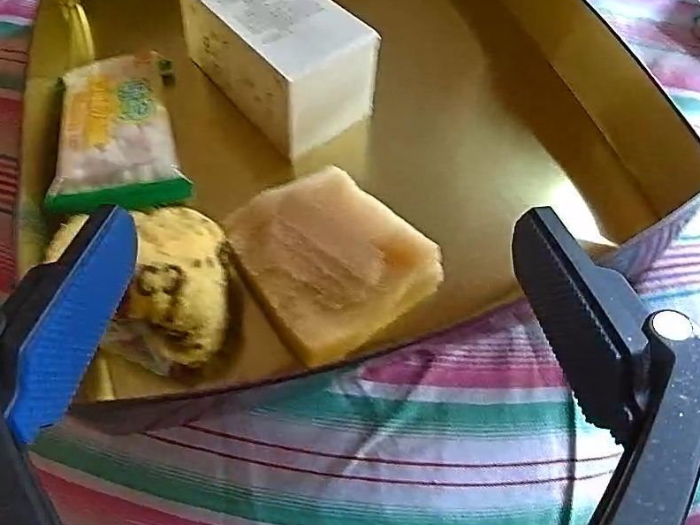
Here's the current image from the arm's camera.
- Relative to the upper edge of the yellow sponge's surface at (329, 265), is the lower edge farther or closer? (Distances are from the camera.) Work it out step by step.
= Normal (right, down, forward): [-0.11, -0.47, -0.88]
Result: closer
